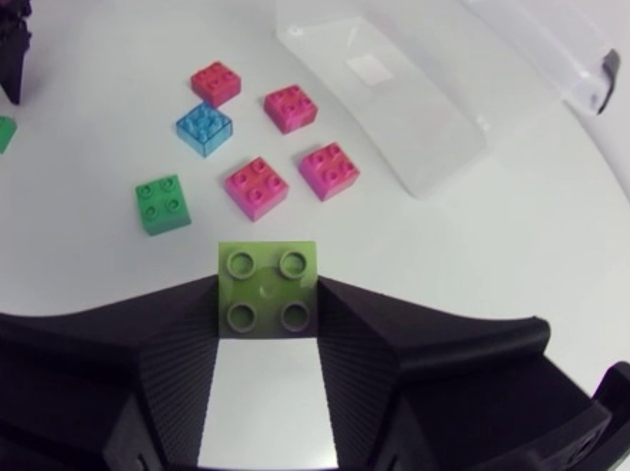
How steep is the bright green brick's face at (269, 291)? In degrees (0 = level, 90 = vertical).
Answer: 15°
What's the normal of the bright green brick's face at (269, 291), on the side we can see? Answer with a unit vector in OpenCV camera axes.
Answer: [0.13, -0.08, -0.99]
